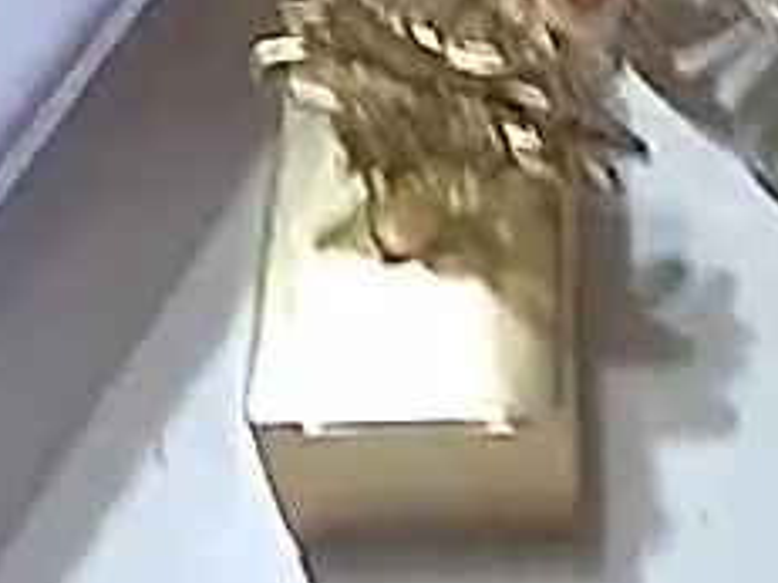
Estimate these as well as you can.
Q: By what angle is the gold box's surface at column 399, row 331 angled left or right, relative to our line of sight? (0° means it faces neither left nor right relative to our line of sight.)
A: 7° left.
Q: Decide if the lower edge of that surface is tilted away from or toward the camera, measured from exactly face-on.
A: Toward.
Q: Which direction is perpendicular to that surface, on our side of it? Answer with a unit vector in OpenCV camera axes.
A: (-0.10, -0.57, -0.81)
